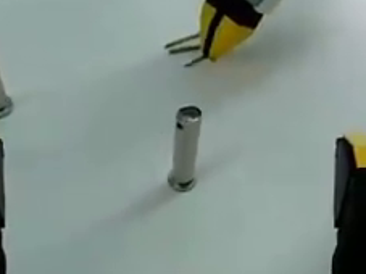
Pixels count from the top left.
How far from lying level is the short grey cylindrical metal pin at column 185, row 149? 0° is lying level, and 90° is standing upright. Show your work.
Ends: upper column 189, row 106; lower column 181, row 191
Axis, lower to upper (right, down, forward): [0.05, -0.66, -0.75]
Up: [0.07, -0.66, -0.75]
Result: 89°
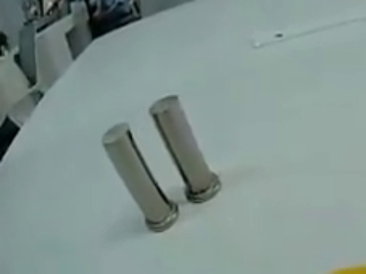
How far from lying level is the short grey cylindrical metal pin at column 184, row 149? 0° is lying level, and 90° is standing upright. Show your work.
Ends: upper column 161, row 99; lower column 209, row 198
Axis, lower to upper (right, down, forward): [-0.40, -0.80, -0.44]
Up: [-0.39, -0.80, -0.46]
Result: 89°
